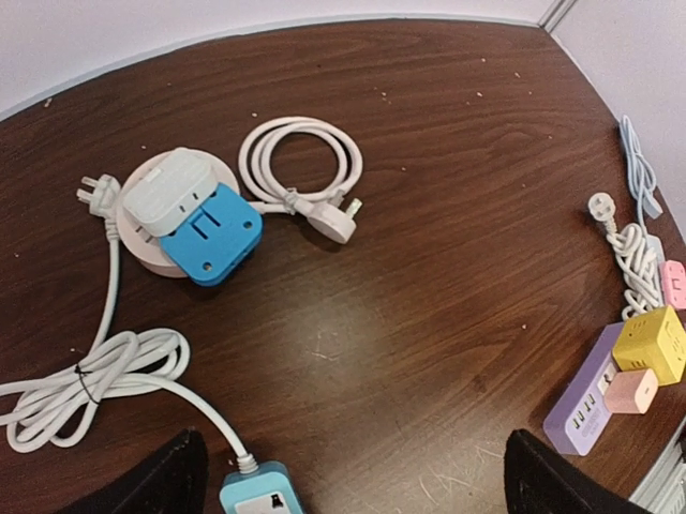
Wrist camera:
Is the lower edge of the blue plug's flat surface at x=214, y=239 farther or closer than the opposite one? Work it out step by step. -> Normal (right, down, forward): [0.22, -0.32, -0.92]
Result: closer
